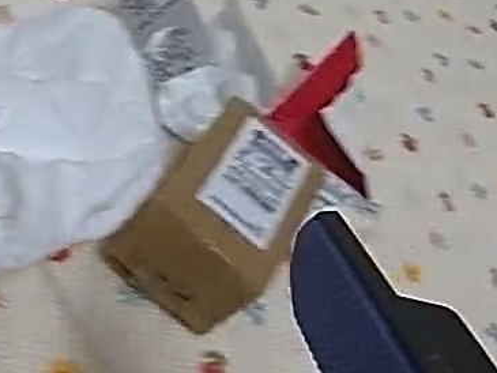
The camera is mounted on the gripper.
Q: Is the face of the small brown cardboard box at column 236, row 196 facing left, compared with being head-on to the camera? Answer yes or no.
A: No
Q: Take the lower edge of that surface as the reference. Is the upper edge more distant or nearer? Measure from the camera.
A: More distant
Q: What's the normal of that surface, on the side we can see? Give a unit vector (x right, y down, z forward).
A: x=0.54, y=-0.50, z=-0.67
